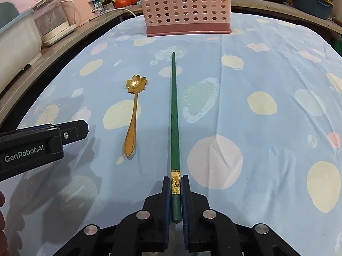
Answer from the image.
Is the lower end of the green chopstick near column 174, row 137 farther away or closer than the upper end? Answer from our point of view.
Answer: Closer
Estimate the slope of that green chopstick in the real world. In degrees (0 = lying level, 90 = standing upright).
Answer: 2 degrees
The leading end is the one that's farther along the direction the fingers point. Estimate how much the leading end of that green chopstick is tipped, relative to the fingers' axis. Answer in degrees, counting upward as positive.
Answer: 38
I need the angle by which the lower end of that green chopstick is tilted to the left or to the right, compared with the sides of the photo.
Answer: Right by 1 degree
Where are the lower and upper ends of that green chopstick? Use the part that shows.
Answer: column 176, row 223 and column 173, row 52
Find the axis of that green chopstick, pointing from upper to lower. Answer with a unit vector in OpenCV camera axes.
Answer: x=0.00, y=0.75, z=-0.66
